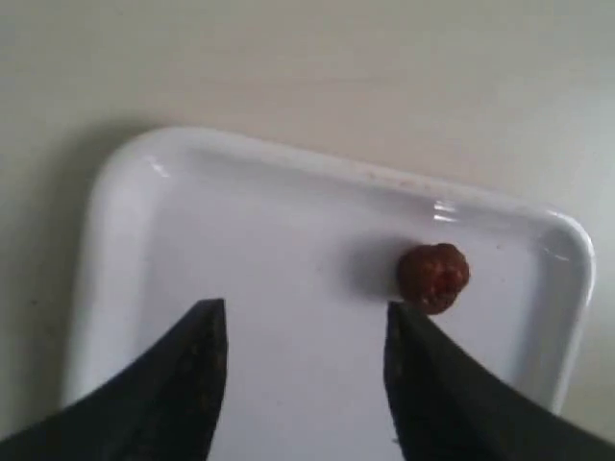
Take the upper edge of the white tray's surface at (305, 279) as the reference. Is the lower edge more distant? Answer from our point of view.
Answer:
yes
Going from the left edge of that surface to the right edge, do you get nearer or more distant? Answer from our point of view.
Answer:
more distant
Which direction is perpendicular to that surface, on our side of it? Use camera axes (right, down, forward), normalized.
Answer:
x=0.25, y=0.22, z=-0.94
